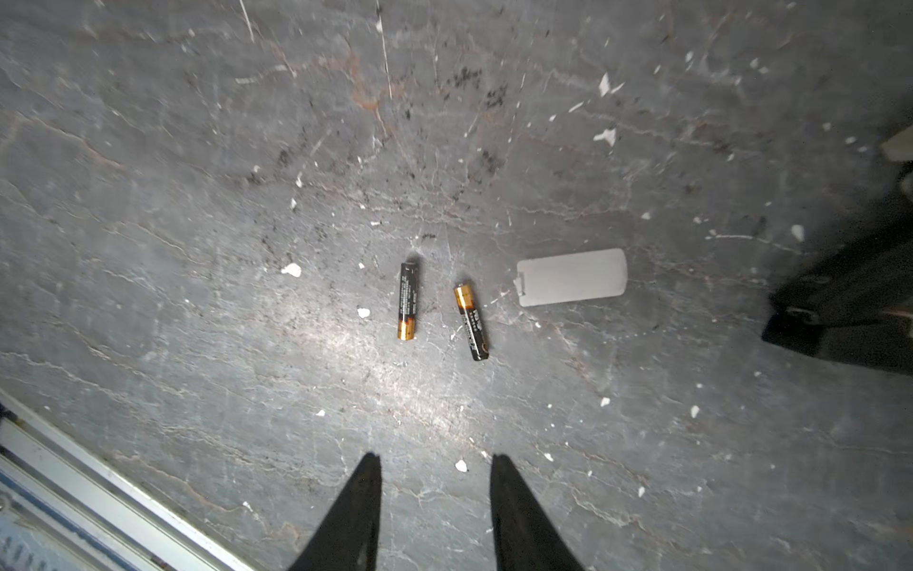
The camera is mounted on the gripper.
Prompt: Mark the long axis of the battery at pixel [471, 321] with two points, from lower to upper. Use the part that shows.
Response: [482, 360] and [461, 283]

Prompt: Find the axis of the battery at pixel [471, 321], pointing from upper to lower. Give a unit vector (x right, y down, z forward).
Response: (0.29, 0.96, 0.07)

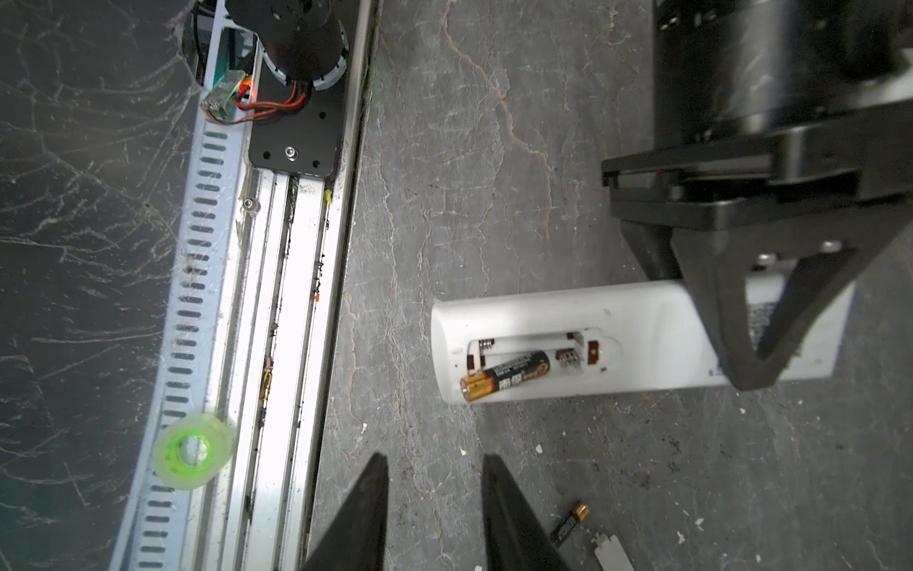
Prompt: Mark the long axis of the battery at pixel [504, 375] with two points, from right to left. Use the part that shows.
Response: [548, 358] and [462, 392]

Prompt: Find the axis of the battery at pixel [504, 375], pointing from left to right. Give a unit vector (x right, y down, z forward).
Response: (0.92, -0.26, 0.29)

